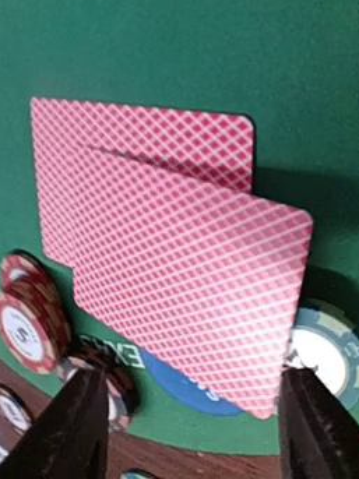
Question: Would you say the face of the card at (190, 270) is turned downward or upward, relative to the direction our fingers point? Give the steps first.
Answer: Normal (right, down, forward): (-0.65, 0.24, -0.72)
Fingers: (0.02, -0.58, 0.81)
Result: up

